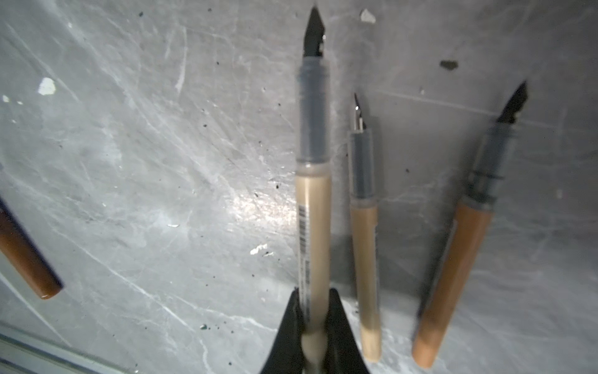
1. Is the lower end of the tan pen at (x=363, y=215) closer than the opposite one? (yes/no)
No
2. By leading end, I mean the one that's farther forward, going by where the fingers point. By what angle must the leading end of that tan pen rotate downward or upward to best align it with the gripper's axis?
Turn it down by 73°
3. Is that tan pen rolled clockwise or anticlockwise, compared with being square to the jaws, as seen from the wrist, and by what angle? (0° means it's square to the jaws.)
Anticlockwise by 5°
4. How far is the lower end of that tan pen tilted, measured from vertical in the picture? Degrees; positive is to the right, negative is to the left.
3
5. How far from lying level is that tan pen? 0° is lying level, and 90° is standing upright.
3°
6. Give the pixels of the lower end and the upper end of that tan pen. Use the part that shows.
(x=371, y=361) and (x=357, y=94)
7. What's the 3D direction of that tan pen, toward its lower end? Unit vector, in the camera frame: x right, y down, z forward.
[0.10, 0.98, 0.19]
